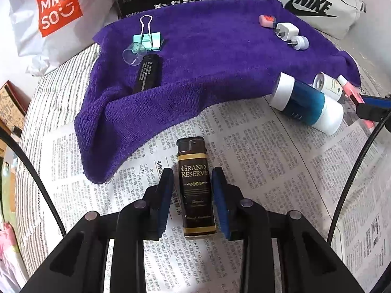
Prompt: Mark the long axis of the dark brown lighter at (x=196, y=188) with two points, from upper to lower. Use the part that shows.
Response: (x=192, y=136) and (x=200, y=238)

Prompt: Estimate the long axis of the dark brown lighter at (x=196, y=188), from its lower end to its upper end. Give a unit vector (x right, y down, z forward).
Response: [-0.08, -0.93, 0.37]

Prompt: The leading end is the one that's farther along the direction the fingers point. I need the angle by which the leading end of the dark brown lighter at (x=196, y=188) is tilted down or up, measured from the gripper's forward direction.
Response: 47° up

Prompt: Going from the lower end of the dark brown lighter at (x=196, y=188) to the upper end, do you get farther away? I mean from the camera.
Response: yes

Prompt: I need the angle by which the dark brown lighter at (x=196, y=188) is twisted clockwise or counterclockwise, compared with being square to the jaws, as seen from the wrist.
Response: 5° counterclockwise

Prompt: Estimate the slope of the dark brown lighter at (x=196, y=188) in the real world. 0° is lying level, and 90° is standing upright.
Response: 2°

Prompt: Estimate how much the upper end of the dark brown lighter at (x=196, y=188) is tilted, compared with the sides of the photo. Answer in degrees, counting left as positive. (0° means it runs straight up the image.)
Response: 4

